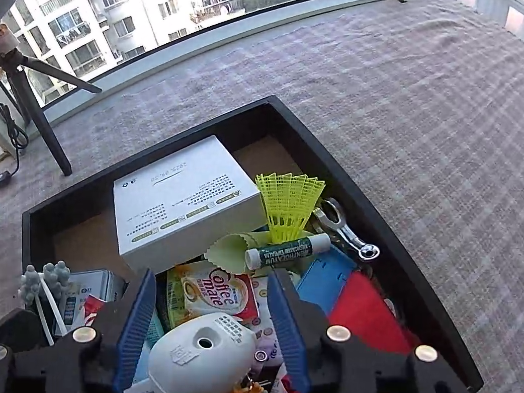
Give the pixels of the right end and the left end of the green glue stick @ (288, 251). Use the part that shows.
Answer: (330, 240) and (245, 261)
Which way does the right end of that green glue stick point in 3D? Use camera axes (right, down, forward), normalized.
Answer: x=0.91, y=-0.16, z=0.37
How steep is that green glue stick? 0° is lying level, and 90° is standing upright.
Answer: 17 degrees
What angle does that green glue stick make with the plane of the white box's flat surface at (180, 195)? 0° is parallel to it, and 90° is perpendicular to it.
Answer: 18 degrees
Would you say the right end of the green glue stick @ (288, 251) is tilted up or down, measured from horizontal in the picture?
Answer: up
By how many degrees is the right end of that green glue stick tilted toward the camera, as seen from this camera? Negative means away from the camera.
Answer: -25
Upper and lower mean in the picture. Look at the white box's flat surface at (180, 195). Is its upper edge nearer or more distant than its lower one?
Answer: more distant
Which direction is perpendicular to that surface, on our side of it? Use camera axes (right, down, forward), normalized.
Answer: x=-0.20, y=-0.74, z=-0.64
